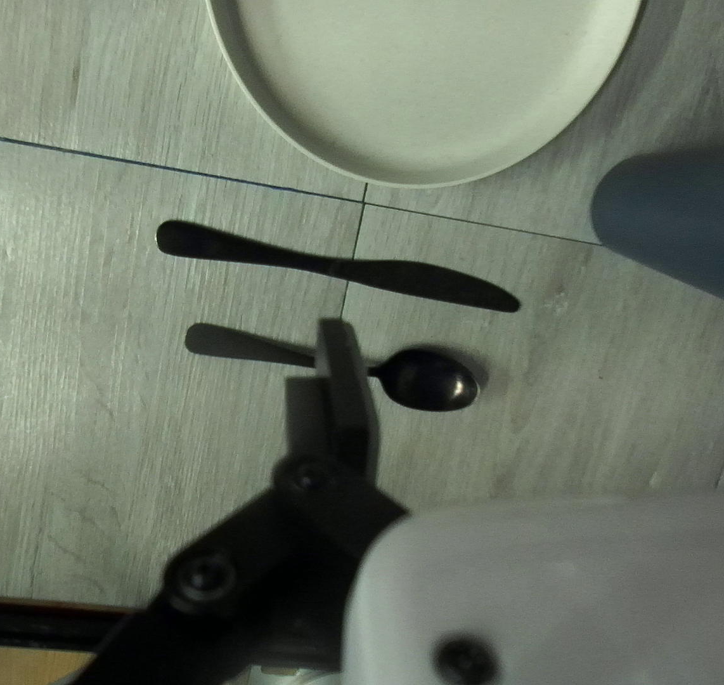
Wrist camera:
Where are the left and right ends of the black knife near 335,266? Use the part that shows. 156,235 and 521,298
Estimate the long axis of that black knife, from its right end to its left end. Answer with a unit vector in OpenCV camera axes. [-0.95, -0.15, -0.27]
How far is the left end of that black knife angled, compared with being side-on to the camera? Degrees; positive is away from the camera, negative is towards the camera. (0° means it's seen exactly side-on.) -13
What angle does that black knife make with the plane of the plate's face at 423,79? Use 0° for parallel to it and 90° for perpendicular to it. 0°
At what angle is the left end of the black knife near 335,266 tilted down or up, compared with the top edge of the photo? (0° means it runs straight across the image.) 10° up
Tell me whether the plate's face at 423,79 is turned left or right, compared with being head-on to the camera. right
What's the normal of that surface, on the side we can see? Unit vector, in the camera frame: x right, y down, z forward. [0.23, 0.24, -0.94]
